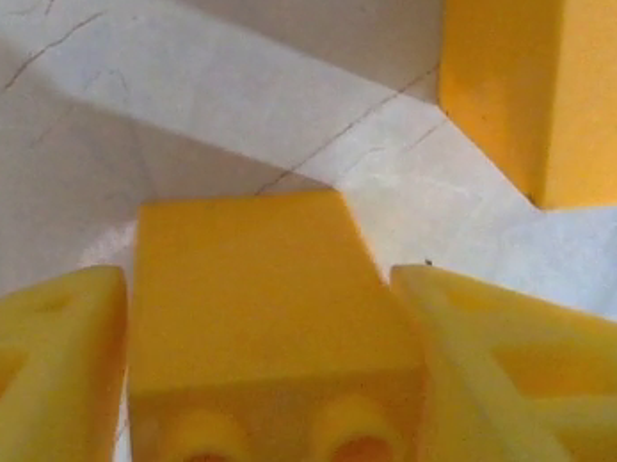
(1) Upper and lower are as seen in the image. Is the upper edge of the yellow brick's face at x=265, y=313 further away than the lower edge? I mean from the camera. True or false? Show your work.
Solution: Normal (right, down, forward): [0.03, -0.87, -0.50]
Result: True
